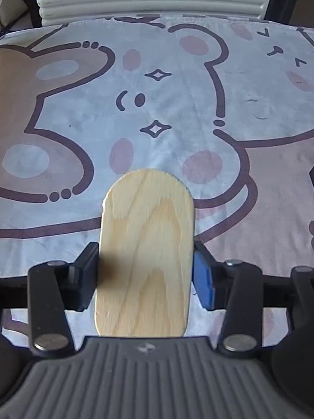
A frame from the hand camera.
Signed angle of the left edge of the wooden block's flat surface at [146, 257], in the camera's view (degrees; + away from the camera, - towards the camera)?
3
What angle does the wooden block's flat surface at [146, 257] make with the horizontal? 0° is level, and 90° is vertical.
16°.
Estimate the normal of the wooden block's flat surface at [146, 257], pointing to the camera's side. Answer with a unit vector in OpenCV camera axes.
(-0.01, -0.17, -0.99)
